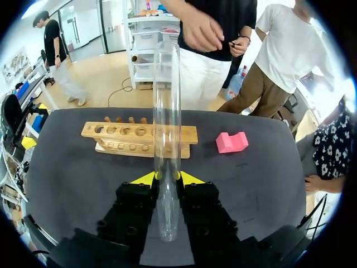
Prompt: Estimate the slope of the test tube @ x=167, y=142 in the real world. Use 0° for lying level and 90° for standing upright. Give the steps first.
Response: Ends: lower x=169, y=241; upper x=168, y=42
Axis, upper to lower (right, down, forward): (0.00, 1.00, 0.06)
Up: (0.12, -0.52, -0.85)
Result: 34°

